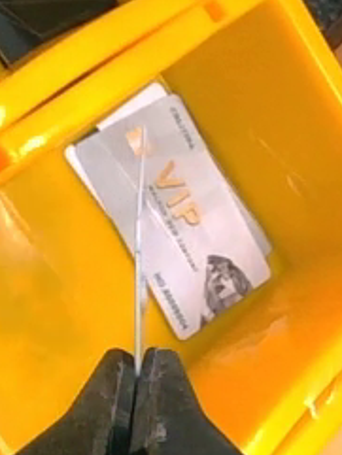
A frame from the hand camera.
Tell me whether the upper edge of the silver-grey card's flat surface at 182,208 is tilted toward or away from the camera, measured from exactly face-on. away from the camera
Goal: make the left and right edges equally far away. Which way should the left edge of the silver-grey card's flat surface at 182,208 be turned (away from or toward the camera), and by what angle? turn it away from the camera by 31°
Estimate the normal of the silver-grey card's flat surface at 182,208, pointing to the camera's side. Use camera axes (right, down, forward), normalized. x=0.50, y=-0.16, z=-0.85
